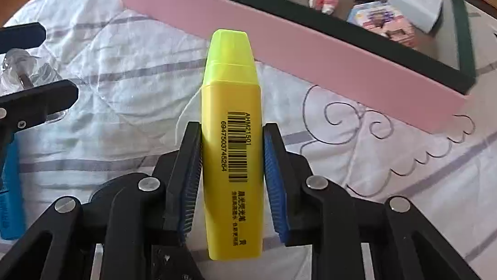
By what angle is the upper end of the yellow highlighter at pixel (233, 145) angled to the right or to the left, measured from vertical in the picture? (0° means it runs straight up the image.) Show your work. Ends: upper (231, 29); lower (236, 259)
Result: 1 deg to the left.
